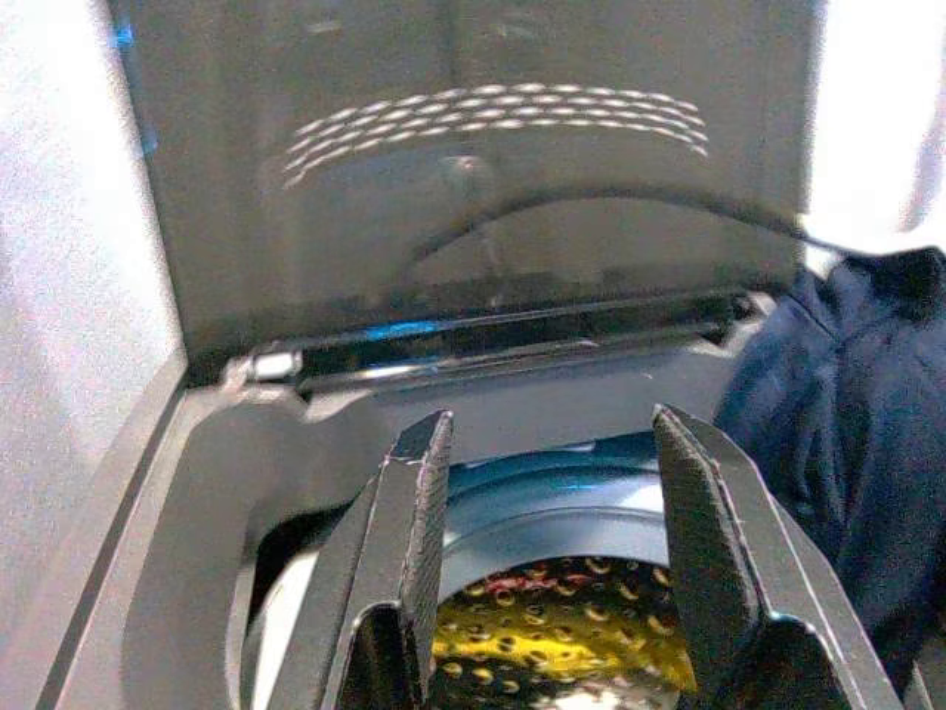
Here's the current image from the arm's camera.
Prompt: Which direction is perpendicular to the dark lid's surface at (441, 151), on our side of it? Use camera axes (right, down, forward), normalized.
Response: [0.24, 0.38, -0.89]

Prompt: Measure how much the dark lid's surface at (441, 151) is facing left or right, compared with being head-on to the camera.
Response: Right by 11°

